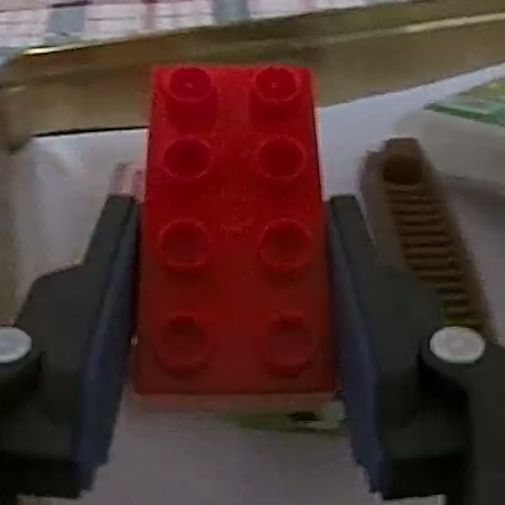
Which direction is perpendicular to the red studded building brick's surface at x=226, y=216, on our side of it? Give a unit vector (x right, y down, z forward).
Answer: x=0.05, y=-0.38, z=-0.93
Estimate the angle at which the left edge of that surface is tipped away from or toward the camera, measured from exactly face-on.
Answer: 1 degree toward
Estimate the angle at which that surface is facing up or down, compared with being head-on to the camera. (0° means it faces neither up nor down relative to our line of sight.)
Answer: 25 degrees up
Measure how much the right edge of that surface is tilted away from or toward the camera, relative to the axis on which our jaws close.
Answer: 0 degrees
